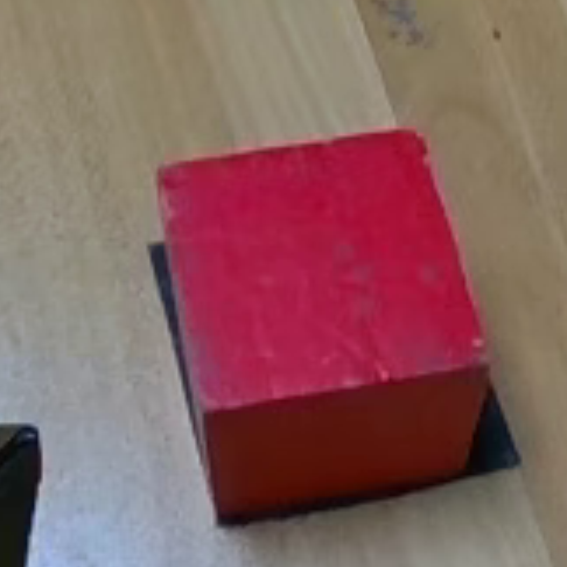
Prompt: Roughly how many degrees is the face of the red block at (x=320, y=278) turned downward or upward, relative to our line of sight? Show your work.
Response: Normal (right, down, forward): [0.01, -0.49, -0.87]
Result: 30 degrees upward

